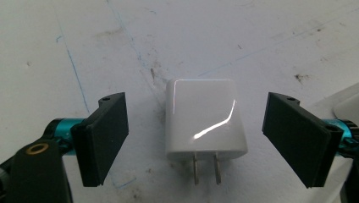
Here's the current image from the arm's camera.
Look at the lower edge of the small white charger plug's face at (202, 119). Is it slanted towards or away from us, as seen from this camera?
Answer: Towards us
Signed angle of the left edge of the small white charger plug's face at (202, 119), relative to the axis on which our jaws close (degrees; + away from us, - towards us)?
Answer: -1
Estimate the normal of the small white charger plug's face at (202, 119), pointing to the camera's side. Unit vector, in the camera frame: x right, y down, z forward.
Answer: x=0.02, y=-0.46, z=-0.89
